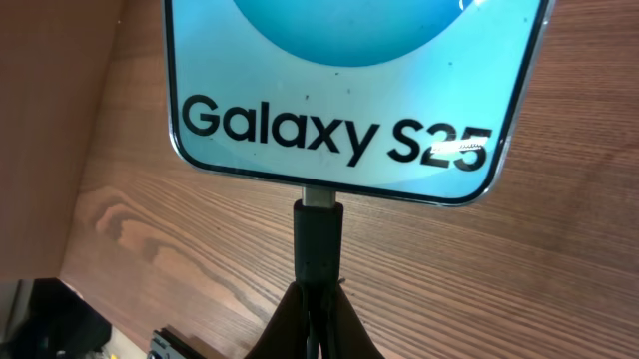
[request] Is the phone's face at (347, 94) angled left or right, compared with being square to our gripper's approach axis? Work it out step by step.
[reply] Normal (right, down, forward): (-0.15, 0.29, -0.94)
Fingers: (0.00, -0.42, 0.91)
Result: left
